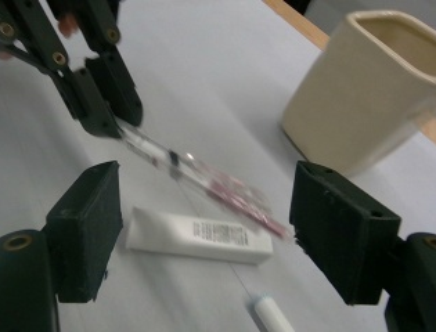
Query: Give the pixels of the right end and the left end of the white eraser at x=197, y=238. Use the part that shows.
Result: x=273, y=250 and x=125, y=226
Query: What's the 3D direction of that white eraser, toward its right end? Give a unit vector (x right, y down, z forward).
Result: x=0.94, y=0.20, z=0.28
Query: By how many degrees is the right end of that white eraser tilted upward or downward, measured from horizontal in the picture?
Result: 9° downward
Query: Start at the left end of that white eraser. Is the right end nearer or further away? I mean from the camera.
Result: further away
